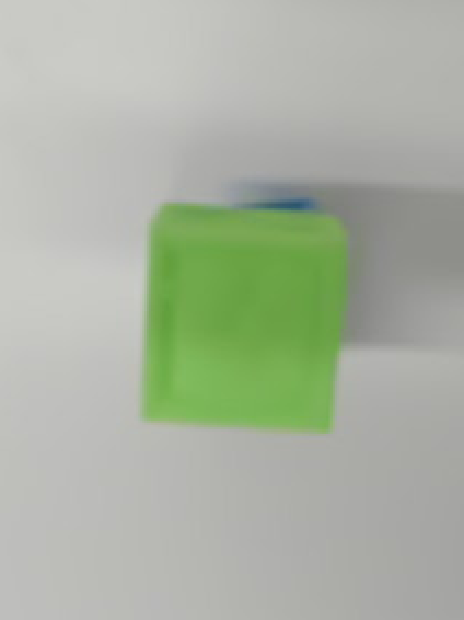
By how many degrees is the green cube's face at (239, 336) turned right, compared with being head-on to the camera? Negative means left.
4
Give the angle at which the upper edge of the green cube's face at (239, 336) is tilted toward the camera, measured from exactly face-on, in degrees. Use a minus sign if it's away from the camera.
13
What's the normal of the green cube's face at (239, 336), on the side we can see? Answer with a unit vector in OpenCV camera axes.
(0.05, 0.20, -0.98)
